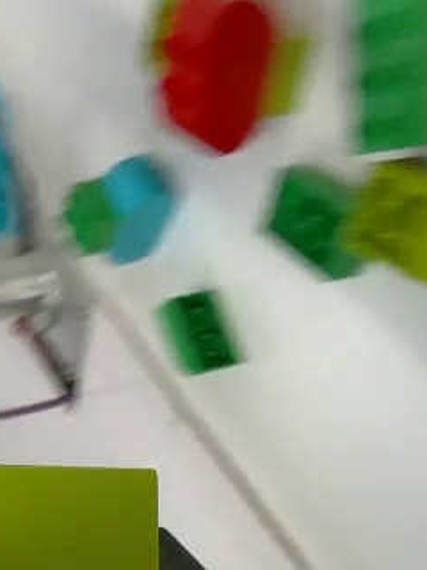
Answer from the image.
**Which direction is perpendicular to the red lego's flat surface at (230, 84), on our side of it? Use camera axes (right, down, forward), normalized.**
(0.54, 0.47, -0.70)

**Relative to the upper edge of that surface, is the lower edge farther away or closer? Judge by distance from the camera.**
Farther away.

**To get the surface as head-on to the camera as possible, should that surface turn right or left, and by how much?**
Turn it left by 35°.

